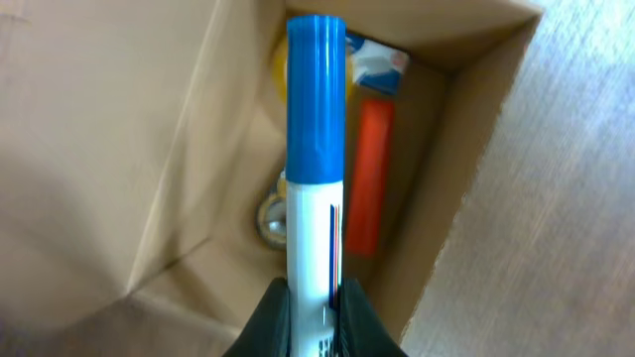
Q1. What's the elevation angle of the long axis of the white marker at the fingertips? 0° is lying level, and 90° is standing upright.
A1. 1°.

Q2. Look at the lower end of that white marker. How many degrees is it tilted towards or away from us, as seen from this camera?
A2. 8° away.

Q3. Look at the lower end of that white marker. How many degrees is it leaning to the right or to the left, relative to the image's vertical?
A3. 0°.

